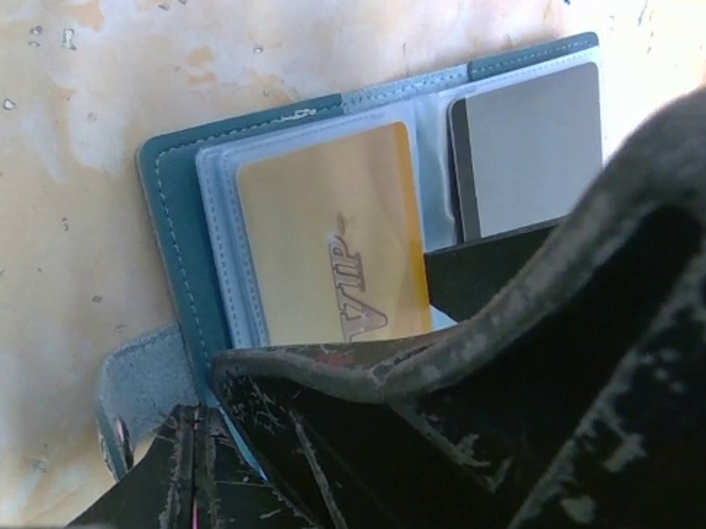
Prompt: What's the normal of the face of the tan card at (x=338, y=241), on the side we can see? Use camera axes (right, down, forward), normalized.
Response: (0.63, 0.03, -0.78)

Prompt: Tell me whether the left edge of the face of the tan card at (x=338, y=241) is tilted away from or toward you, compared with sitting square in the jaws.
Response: Toward

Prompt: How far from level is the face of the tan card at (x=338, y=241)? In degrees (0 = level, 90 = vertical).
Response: 3°

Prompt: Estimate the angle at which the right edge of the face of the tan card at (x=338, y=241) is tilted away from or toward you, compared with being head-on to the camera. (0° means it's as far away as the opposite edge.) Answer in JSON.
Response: {"direction": "away", "degrees": 38}

